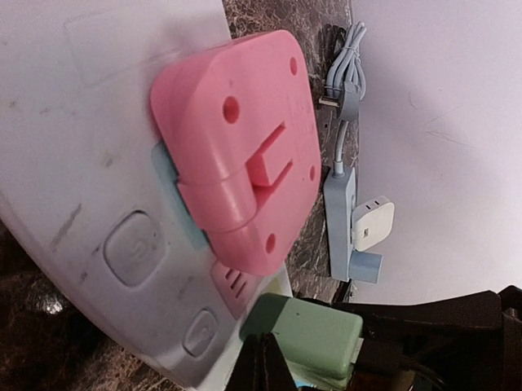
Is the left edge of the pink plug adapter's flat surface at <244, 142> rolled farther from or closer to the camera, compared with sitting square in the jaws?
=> closer
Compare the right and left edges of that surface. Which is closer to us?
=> left
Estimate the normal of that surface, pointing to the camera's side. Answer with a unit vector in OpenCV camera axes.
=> [0.85, 0.12, -0.52]
